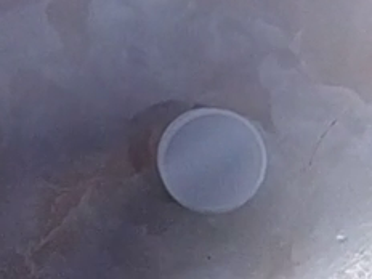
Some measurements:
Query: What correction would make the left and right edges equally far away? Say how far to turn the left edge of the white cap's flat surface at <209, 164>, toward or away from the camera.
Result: turn it away from the camera by 6 degrees
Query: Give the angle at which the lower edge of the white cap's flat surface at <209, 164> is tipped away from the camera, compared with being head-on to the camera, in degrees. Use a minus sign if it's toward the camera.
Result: 6
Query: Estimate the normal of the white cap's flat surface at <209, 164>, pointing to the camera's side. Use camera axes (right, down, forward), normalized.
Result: x=0.06, y=0.06, z=-1.00
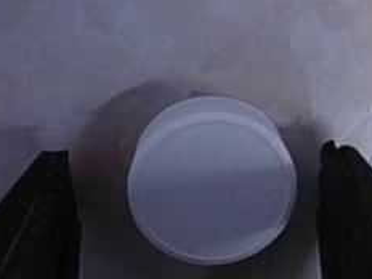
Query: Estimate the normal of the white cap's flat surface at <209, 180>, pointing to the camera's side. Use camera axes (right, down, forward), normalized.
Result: x=-0.02, y=0.24, z=-0.97
